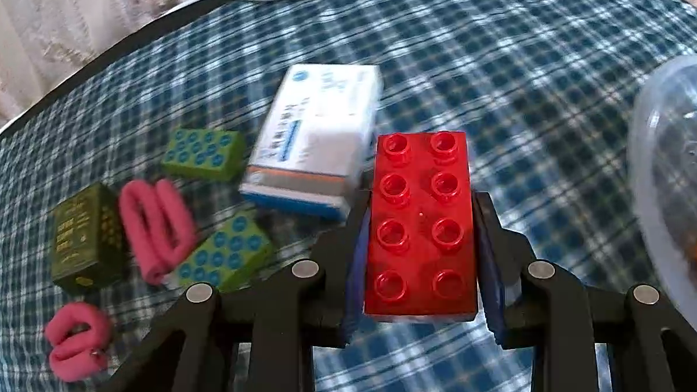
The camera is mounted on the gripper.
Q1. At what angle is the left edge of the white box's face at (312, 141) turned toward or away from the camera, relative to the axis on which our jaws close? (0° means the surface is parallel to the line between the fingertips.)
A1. Away by 4°.

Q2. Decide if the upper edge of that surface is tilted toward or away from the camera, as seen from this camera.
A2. Away.

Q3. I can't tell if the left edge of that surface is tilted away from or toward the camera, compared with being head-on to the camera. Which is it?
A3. Away.

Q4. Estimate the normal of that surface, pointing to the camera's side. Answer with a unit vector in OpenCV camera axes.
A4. (-0.23, -0.42, -0.88)

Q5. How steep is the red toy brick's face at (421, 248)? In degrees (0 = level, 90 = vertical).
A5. 3°.

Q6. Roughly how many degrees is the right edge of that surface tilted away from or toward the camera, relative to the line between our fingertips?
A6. Toward by 2°.

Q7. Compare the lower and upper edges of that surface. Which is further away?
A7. Upper.

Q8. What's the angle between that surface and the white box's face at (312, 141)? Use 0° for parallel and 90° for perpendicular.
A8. 2°.

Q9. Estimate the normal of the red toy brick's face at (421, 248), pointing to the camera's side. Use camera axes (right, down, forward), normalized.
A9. (-0.19, -0.40, -0.89)

